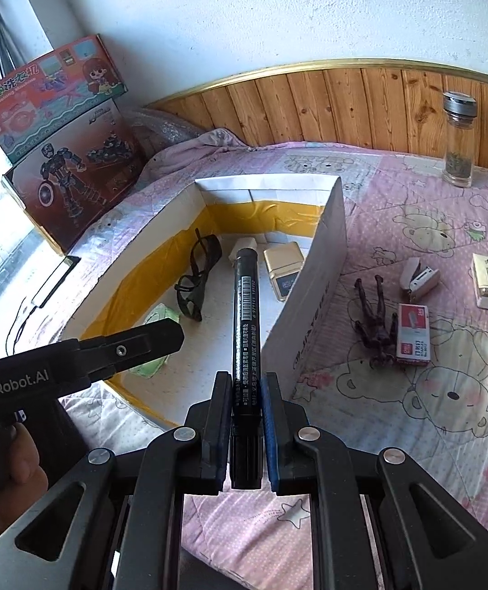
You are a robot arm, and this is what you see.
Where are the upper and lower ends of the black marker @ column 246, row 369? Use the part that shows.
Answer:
column 246, row 248 and column 245, row 489
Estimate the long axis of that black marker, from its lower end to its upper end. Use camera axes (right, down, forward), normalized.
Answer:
[0.01, -0.80, 0.60]
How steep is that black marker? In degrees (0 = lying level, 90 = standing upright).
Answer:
4°
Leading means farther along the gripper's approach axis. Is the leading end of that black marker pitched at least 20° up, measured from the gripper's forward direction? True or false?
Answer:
true
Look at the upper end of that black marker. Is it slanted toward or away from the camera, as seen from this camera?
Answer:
away from the camera
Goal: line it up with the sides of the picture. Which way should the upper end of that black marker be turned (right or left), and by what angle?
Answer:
0°
